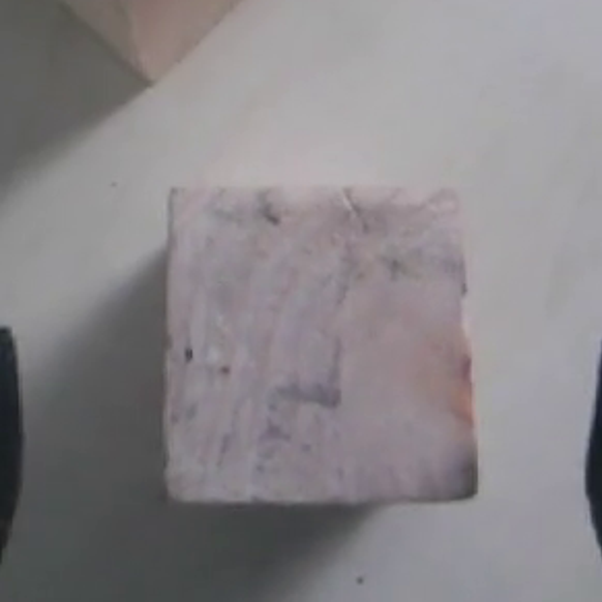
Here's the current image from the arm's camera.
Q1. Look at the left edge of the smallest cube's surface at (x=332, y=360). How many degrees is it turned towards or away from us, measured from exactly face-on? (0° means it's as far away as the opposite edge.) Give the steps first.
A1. Normal (right, down, forward): x=0.05, y=-0.05, z=-1.00
Result: towards by 4 degrees

